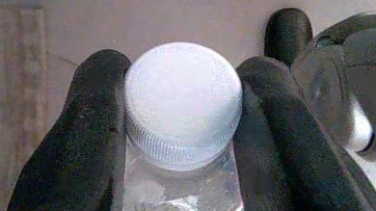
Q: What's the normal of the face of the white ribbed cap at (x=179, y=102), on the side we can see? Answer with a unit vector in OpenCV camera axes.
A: (0.14, -0.40, -0.90)
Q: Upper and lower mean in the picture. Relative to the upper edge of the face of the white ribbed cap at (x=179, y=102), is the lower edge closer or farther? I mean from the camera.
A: Closer.
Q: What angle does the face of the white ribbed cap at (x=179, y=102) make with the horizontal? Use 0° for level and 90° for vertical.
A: 42°.
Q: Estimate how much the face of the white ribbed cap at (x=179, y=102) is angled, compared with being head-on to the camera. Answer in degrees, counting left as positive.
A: -8
